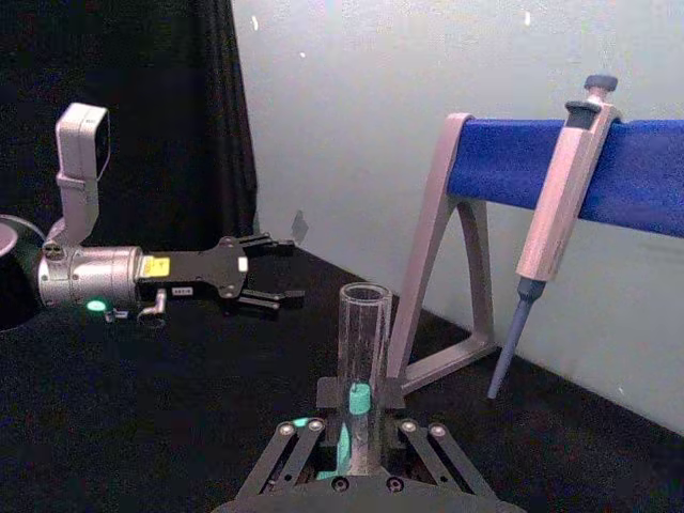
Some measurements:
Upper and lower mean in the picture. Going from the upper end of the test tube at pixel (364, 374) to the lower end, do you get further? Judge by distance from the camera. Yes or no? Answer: Yes.
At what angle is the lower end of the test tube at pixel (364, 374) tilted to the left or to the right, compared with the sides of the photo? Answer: 2° to the left.
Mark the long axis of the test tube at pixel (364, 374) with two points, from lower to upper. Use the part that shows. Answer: (360, 474) and (366, 284)
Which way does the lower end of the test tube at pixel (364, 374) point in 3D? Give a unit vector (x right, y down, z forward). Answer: x=-0.02, y=0.98, z=0.22
